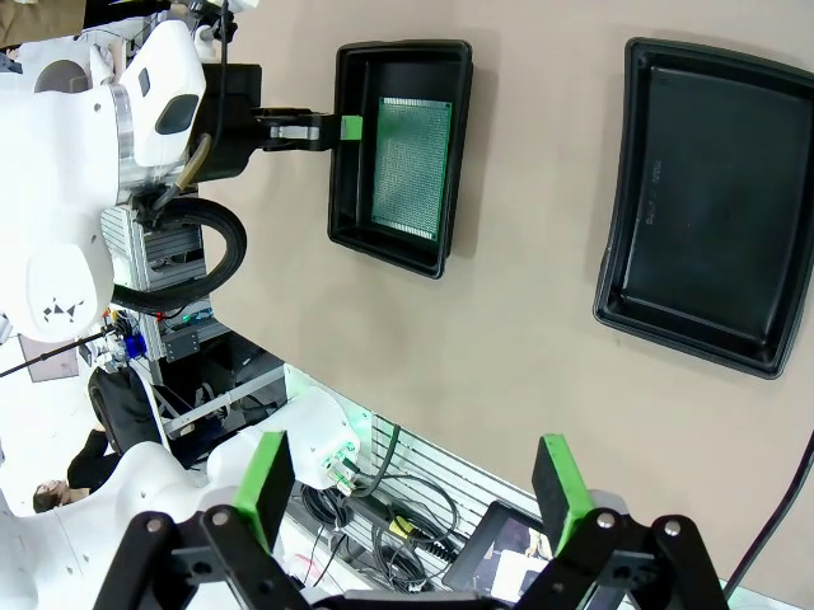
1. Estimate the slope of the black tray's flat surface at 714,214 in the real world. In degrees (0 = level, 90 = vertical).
1 degree
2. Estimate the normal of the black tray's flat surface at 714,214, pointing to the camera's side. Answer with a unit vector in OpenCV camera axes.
[-0.61, 0.28, -0.74]
